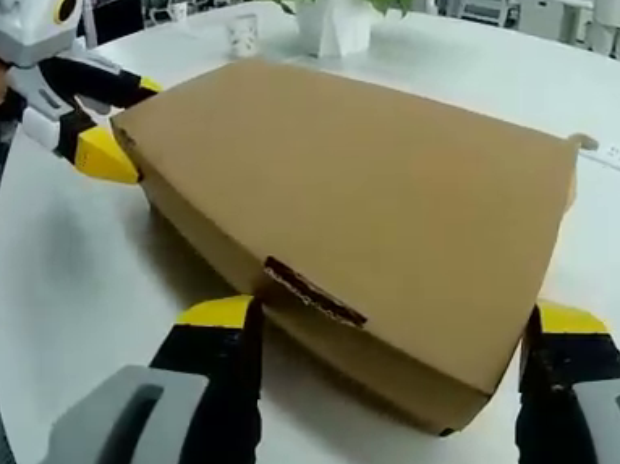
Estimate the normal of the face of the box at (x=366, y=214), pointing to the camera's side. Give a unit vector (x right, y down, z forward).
x=-0.15, y=-0.68, z=-0.72
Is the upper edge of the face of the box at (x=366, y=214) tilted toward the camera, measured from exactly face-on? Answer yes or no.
No.
